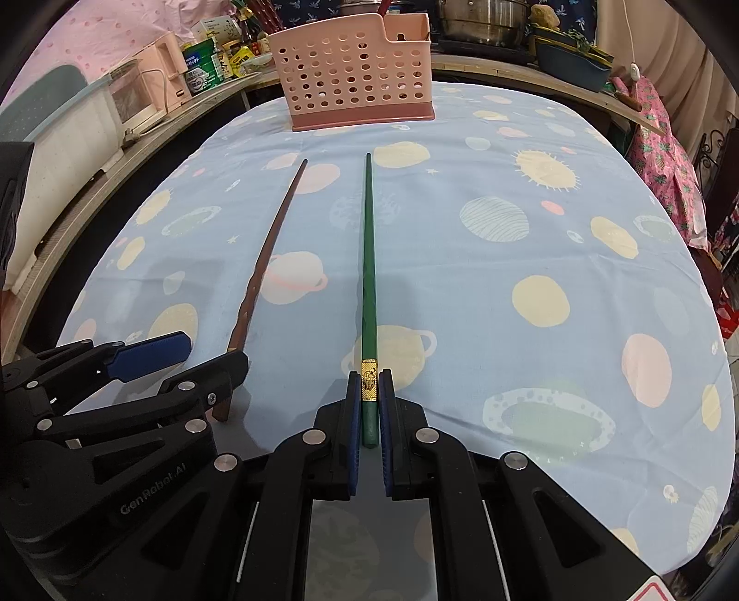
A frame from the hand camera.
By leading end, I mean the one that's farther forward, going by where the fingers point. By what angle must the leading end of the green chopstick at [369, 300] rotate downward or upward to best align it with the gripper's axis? Turn it downward by 41°.
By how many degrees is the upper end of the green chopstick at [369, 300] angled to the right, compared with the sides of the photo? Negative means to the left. 0
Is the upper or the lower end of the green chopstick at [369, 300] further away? The upper end.
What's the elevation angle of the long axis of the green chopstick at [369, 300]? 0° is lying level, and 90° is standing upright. 2°.
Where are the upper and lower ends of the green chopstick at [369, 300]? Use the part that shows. [368, 153] and [369, 448]
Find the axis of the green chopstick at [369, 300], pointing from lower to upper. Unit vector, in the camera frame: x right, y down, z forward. [0.00, -0.81, 0.59]
